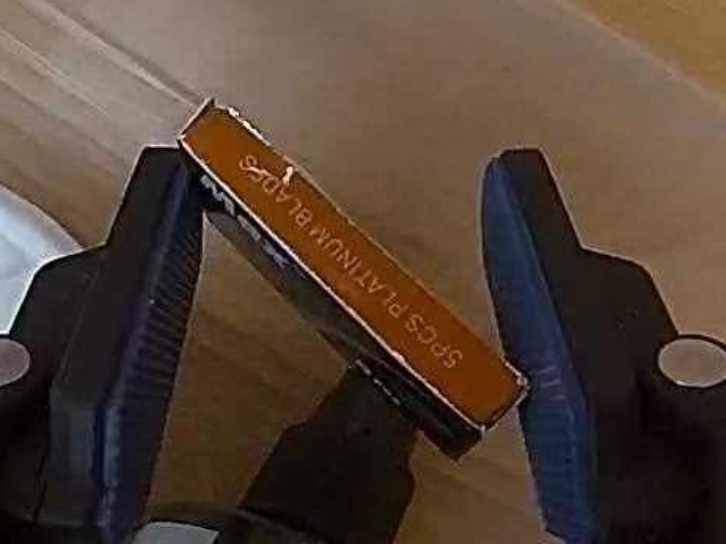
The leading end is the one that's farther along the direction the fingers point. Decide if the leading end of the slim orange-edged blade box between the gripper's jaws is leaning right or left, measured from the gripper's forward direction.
Left.
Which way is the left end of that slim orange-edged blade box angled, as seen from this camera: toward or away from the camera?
Away.
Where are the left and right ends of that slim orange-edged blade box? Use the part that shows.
(186, 115) and (497, 426)
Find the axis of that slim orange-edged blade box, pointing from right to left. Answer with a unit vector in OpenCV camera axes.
[-0.69, -0.69, 0.21]
